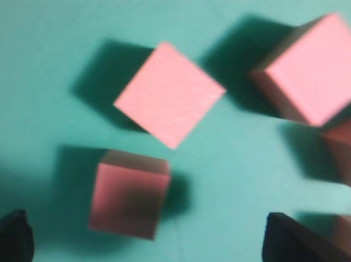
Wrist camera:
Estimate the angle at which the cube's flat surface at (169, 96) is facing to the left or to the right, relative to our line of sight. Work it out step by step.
Normal (right, down, forward): [0.04, 0.19, -0.98]
Result: 1 deg to the right.
